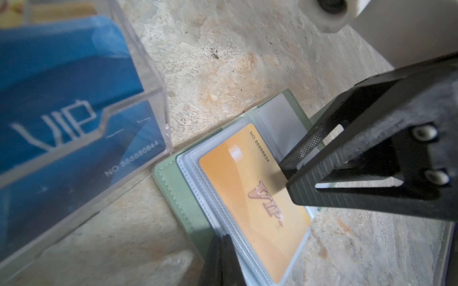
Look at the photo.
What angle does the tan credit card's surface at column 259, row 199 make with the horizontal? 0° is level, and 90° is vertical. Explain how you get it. Normal (right, down, forward): [0.48, -0.31, -0.82]
Up: [0.49, -0.32, -0.81]
Result: 1 degree
